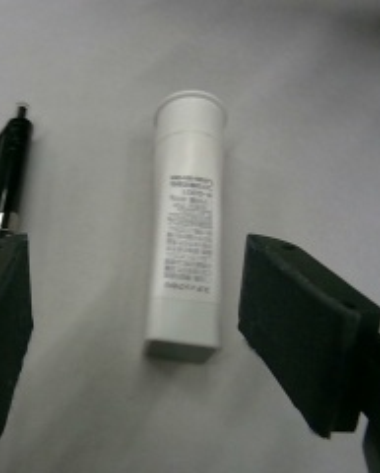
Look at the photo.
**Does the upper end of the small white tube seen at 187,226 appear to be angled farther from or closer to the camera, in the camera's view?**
farther

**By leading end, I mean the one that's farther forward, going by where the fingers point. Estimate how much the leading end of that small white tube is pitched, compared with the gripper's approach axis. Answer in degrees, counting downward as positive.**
-44

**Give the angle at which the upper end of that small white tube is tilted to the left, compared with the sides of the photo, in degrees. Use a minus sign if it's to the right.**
-2

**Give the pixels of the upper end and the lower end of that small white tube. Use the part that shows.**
191,91 and 182,360

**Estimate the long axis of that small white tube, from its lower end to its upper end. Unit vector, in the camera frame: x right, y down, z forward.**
[0.02, -0.87, 0.49]

